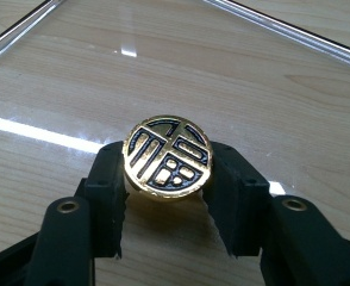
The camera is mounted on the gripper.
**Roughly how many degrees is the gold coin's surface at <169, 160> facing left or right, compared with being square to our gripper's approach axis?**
left by 6 degrees

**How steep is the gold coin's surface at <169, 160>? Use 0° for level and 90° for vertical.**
4 degrees

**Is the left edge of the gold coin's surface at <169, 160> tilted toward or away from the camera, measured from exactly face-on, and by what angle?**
toward the camera by 2 degrees

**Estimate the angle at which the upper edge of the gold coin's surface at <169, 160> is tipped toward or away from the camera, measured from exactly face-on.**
away from the camera by 22 degrees

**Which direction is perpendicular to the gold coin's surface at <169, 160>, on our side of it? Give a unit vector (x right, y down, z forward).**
x=0.05, y=-0.44, z=-0.90

